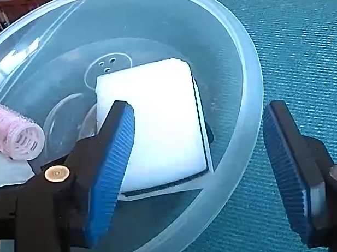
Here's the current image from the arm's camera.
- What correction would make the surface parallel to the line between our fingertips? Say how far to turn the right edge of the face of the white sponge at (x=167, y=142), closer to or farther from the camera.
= 0°.
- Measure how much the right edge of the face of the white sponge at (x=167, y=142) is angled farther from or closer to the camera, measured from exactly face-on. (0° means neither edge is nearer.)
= 5° closer to the camera.
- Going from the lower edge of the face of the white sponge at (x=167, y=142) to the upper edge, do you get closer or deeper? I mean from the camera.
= Deeper.
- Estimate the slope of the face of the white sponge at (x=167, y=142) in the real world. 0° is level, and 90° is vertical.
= 25°.
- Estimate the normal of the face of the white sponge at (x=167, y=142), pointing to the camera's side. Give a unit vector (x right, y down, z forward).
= [-0.08, -0.24, -0.97]
